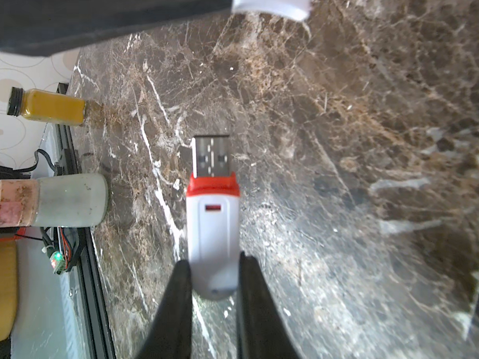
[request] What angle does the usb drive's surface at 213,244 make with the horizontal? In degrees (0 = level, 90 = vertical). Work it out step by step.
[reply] Normal (right, down, forward): x=-0.04, y=0.39, z=-0.92
Up: x=-0.66, y=-0.01, z=-0.75
Result: 45°
